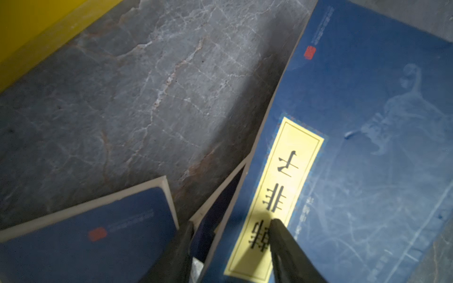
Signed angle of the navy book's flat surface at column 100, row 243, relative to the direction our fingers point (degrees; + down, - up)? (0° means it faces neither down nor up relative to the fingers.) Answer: -22
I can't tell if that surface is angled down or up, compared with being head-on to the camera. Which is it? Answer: Down.
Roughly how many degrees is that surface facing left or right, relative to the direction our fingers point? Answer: Right by 19°.
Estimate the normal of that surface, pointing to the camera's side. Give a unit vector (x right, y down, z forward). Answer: (0.29, 0.09, -0.95)
